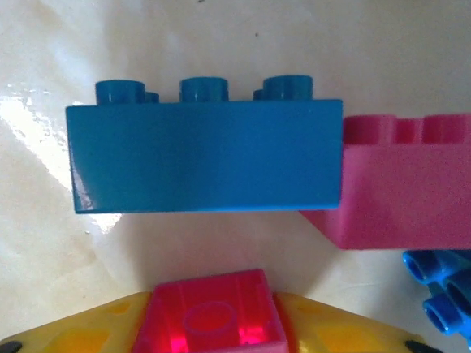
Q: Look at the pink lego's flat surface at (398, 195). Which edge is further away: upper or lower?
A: lower
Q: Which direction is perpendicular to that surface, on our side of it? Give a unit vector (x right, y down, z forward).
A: x=0.05, y=0.12, z=-0.99
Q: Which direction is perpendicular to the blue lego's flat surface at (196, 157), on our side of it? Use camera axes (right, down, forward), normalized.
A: x=0.06, y=0.14, z=-0.99
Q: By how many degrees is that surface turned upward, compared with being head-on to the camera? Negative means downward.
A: -5
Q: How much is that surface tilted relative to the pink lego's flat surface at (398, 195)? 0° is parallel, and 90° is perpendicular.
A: 2 degrees
